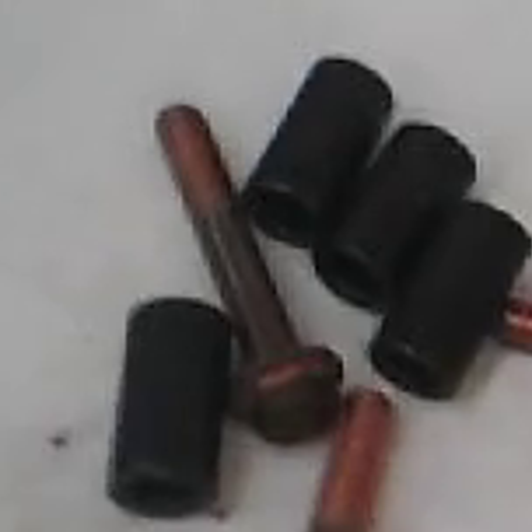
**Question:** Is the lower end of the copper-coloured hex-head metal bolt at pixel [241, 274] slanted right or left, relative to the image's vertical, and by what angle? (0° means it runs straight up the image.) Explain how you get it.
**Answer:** Ends: lower [309, 438]; upper [171, 106]
Result: 23 deg right.

